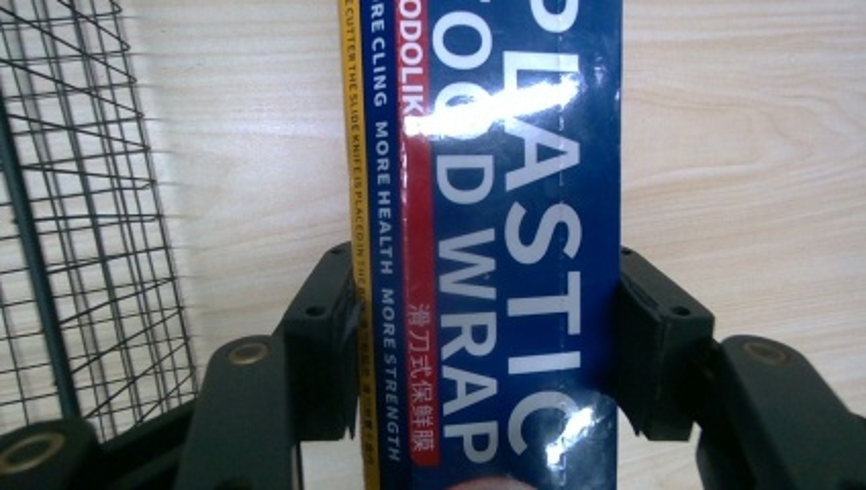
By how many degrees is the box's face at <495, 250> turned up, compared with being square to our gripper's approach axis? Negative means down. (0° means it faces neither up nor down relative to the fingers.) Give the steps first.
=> Normal (right, down, forward): [0.12, 0.05, -0.99]
Fingers: [0.00, -0.30, 0.95]
Result: 15
